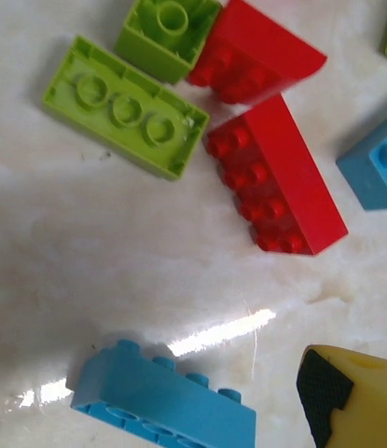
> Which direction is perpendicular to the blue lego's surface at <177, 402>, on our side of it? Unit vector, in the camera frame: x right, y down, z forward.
x=0.59, y=-0.39, z=-0.71
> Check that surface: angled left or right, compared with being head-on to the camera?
Right
